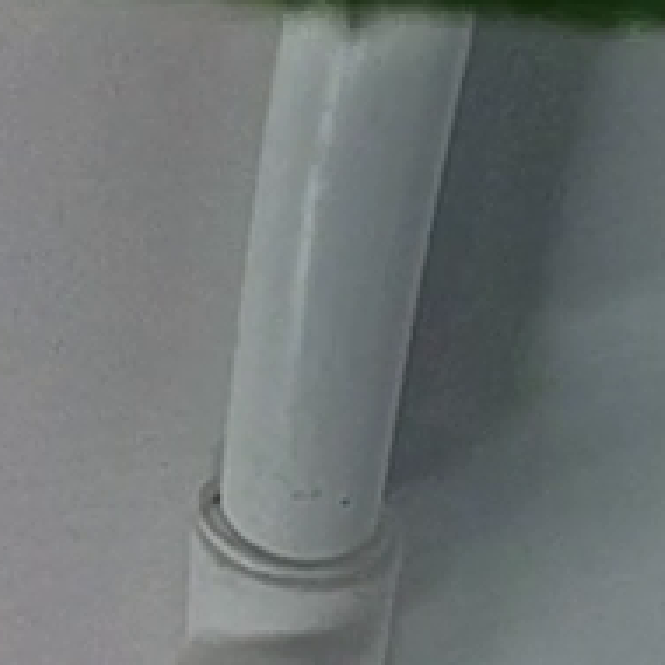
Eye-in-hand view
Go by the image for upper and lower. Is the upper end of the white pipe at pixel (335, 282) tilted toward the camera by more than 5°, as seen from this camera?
Yes.
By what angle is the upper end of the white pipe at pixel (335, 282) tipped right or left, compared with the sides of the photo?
9° right.
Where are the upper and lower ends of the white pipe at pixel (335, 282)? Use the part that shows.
(389, 4) and (296, 563)
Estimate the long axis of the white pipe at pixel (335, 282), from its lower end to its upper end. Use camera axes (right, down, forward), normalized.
(0.15, -0.94, -0.30)
